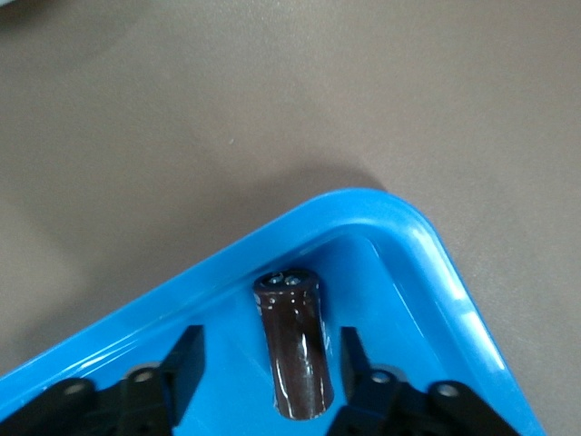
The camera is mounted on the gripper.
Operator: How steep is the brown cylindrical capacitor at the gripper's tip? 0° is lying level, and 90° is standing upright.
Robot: 2°
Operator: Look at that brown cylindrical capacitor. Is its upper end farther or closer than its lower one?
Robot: Closer
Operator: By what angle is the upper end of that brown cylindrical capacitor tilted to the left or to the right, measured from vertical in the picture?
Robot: 9° to the left
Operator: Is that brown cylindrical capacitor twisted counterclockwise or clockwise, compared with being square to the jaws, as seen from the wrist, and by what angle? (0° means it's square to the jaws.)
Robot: 7° counterclockwise
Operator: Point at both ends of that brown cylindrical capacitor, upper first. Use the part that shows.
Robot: <283, 270> and <307, 419>
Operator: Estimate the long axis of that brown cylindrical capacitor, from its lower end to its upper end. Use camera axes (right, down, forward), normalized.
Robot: [-0.15, -0.98, -0.13]
